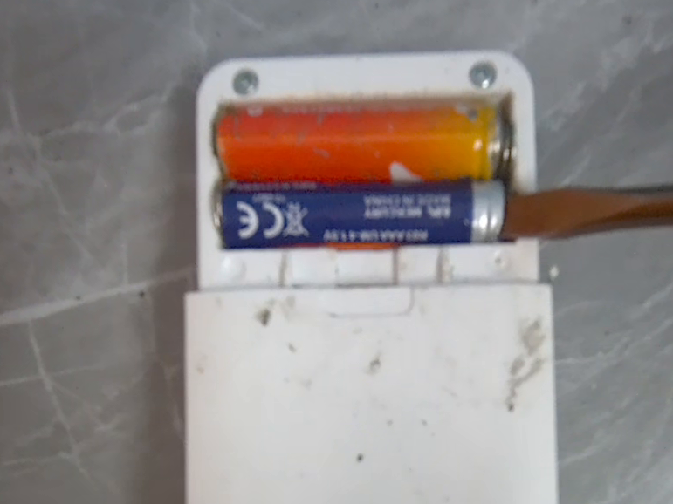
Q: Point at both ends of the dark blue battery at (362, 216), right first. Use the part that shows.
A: (503, 213) and (219, 219)
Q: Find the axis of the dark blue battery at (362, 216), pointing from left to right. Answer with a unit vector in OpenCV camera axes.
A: [0.99, -0.03, -0.11]
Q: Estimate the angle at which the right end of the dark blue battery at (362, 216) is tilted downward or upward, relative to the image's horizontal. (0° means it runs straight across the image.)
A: 1 degree up
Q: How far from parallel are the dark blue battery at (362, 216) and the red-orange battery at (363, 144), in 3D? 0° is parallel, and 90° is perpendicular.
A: 2 degrees
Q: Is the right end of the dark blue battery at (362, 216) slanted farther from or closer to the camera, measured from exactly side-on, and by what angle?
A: 4 degrees closer
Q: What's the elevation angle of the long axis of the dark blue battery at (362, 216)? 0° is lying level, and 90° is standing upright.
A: 1 degree
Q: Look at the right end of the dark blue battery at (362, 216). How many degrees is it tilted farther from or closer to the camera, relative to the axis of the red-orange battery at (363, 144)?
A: 0 degrees
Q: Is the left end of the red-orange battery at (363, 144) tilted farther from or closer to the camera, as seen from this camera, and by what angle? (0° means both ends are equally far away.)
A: 3 degrees farther
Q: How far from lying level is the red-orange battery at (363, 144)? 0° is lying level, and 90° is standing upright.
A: 2 degrees
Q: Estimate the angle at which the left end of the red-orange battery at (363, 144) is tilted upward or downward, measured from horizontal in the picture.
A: 0 degrees
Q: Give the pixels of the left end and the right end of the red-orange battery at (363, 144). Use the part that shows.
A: (215, 143) and (509, 145)
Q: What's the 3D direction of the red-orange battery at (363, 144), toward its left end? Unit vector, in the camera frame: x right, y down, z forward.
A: [-0.99, 0.00, 0.10]
